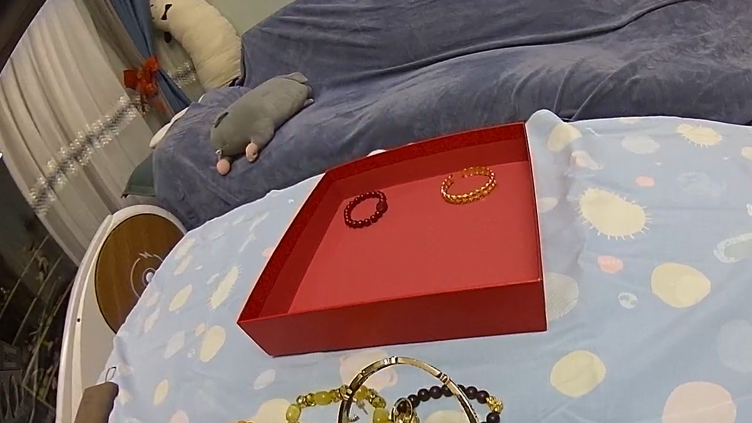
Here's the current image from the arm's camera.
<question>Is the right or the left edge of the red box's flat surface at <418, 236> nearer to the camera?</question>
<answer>Right</answer>
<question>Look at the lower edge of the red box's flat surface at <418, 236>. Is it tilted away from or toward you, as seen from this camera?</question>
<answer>Toward</answer>
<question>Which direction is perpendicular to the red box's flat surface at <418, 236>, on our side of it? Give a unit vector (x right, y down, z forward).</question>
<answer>(-0.40, -0.78, -0.48)</answer>
